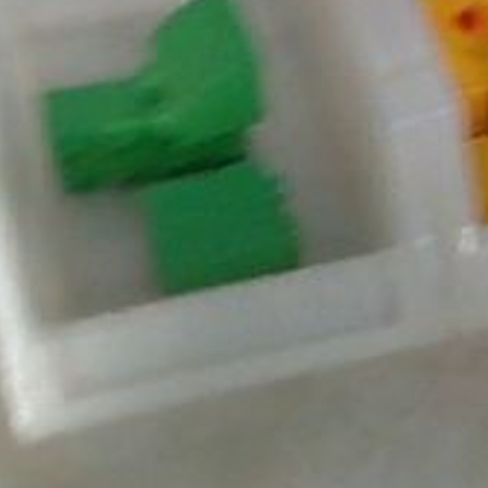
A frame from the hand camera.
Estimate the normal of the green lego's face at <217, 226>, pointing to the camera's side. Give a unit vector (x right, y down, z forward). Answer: x=-0.06, y=-0.49, z=-0.87
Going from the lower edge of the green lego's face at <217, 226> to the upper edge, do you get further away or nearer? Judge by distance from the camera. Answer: Further away.
